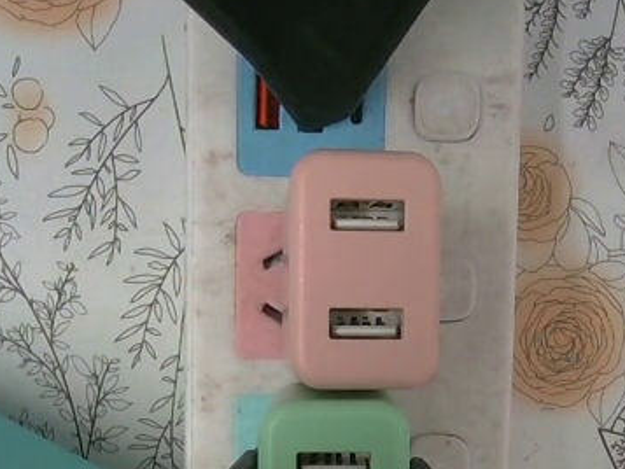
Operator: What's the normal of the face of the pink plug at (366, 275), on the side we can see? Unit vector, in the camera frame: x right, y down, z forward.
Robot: [0.03, -0.15, -0.99]
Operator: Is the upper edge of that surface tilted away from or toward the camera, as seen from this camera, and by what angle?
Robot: away by 5°
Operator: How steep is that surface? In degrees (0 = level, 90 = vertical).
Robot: 1°
